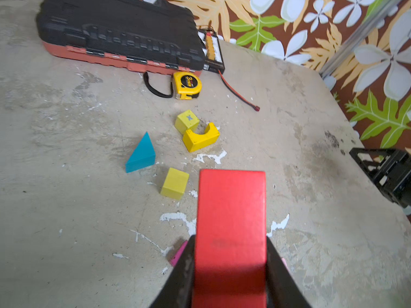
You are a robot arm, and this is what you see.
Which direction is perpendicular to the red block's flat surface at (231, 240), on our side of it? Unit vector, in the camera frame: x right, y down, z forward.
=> [-0.08, -0.13, -0.99]
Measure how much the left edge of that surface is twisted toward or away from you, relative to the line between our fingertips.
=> Toward by 2 degrees.
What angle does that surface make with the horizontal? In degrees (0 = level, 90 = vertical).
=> 32 degrees.
